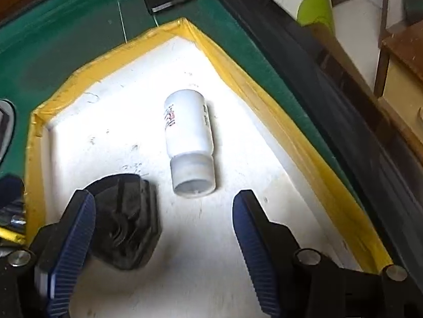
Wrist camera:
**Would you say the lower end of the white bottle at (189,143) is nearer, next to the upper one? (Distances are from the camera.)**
Yes.

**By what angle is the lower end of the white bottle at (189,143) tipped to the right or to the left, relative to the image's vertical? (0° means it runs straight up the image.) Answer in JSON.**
{"direction": "right", "degrees": 6}

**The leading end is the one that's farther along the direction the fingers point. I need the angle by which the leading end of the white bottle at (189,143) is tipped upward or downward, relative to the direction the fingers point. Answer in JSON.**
{"direction": "up", "degrees": 37}

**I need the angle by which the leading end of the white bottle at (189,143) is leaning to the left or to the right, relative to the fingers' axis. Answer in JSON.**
{"direction": "left", "degrees": 3}

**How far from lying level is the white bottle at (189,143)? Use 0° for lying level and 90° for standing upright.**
4 degrees.

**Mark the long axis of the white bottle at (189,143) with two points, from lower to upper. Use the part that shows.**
(195,197) and (183,89)

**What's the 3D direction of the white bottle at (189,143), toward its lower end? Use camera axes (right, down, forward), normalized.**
(0.13, 0.86, -0.49)

